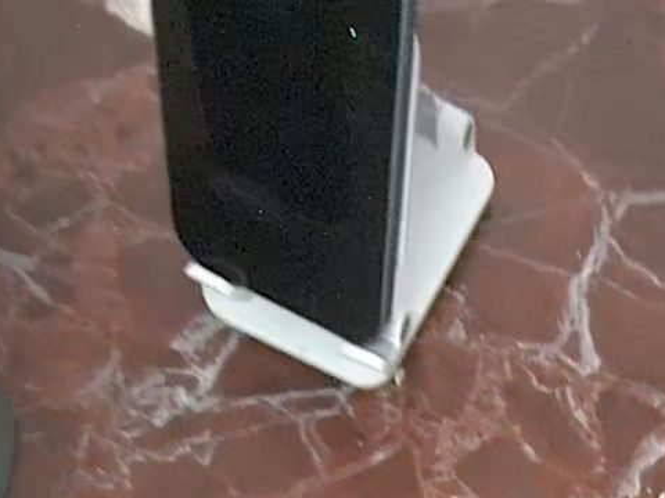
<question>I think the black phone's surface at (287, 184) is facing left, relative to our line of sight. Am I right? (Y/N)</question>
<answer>Y</answer>
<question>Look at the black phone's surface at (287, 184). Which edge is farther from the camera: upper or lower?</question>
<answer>the lower edge</answer>
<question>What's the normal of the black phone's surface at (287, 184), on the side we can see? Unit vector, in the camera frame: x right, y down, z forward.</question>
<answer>x=-0.47, y=0.40, z=-0.79</answer>
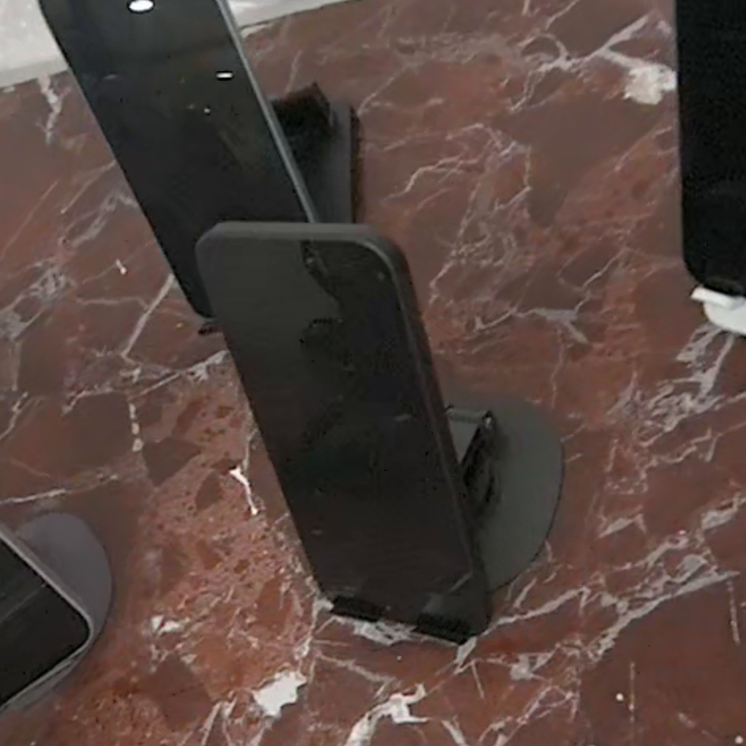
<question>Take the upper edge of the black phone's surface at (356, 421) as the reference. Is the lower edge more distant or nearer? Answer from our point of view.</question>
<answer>more distant</answer>
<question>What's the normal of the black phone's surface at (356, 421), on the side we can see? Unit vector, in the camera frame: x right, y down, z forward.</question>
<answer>x=-0.47, y=0.57, z=-0.67</answer>
